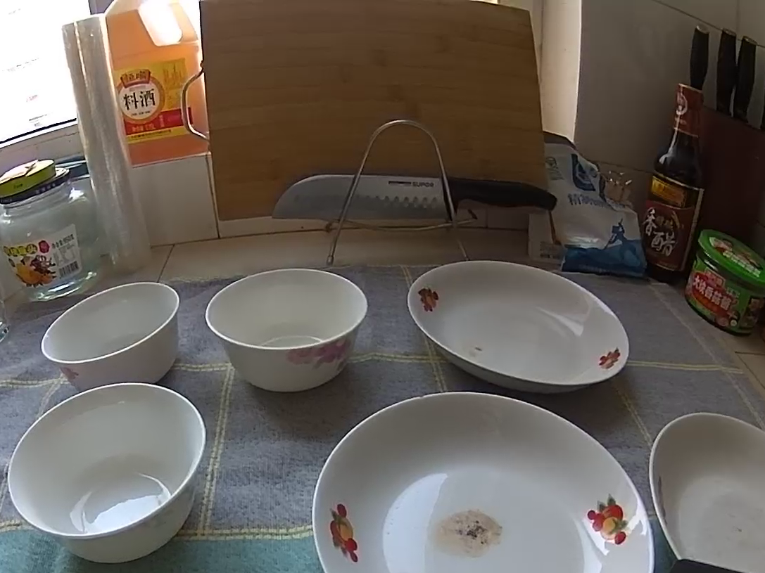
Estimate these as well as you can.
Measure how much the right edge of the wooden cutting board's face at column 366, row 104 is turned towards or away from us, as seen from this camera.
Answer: 11 deg away from us
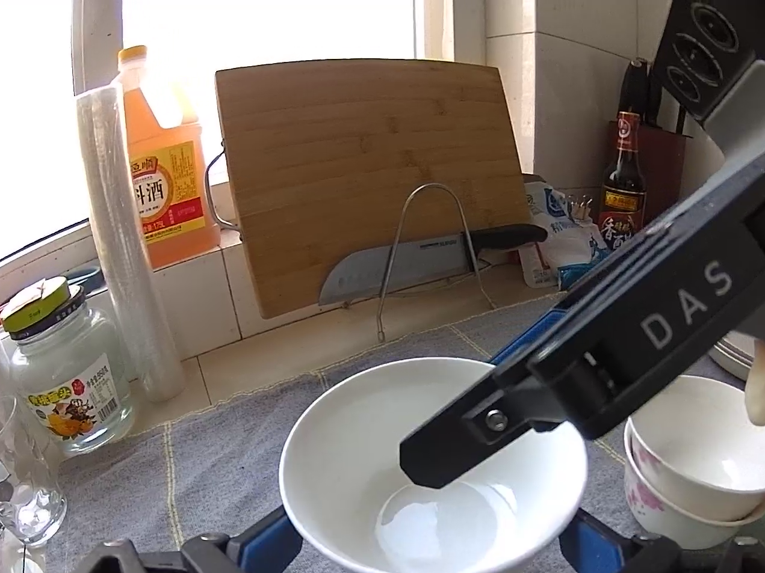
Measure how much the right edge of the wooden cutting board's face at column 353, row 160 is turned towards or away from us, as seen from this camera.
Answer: 25 deg away from us
